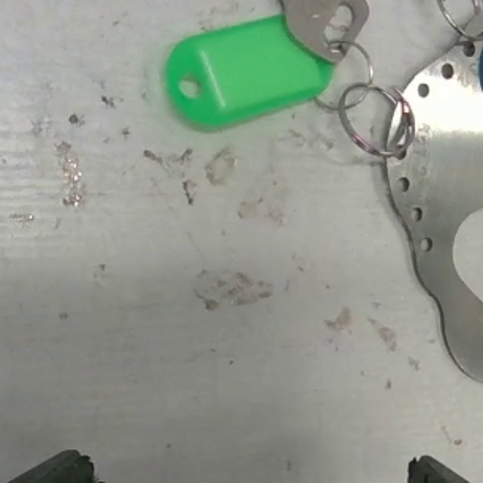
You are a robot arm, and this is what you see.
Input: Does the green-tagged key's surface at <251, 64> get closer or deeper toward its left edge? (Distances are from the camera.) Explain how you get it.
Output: Normal (right, down, forward): [0.35, -0.11, -0.93]
Result: closer
